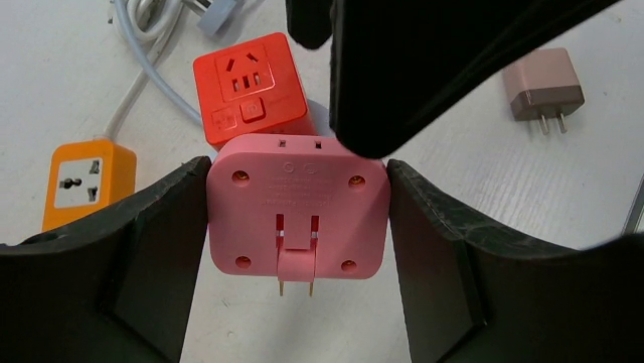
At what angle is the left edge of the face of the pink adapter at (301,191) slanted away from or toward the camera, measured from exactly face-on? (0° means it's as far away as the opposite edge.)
3 degrees away
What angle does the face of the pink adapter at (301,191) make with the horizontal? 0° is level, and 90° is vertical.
41 degrees
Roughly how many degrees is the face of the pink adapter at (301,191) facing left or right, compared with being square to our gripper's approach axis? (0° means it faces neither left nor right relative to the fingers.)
0 degrees
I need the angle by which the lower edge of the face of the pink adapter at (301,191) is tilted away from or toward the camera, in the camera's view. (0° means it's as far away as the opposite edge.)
30 degrees away
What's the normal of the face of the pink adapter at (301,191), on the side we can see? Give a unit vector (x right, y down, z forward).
[0.01, 0.48, -0.87]
